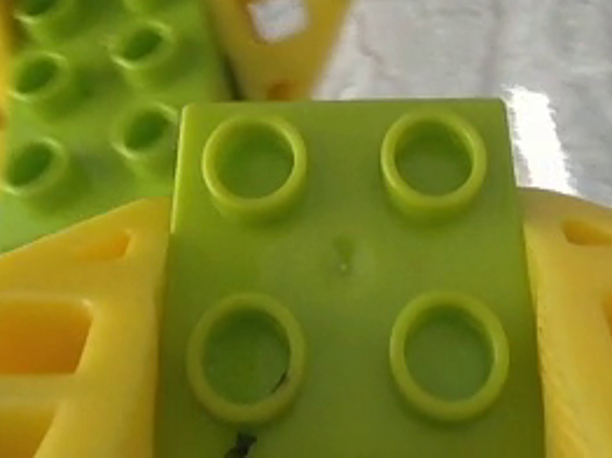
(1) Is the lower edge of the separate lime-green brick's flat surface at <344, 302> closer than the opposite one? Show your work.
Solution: Normal (right, down, forward): [-0.08, -0.30, -0.95]
Result: Yes
